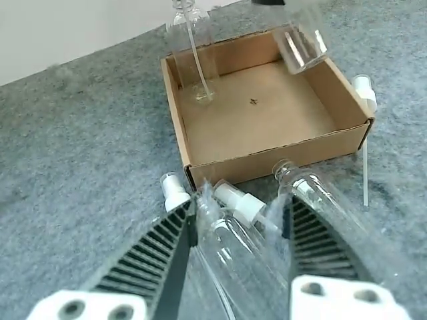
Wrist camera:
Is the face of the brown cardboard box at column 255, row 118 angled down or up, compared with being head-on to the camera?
Up
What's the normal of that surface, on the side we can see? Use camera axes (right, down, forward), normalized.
(-0.13, -0.58, -0.80)
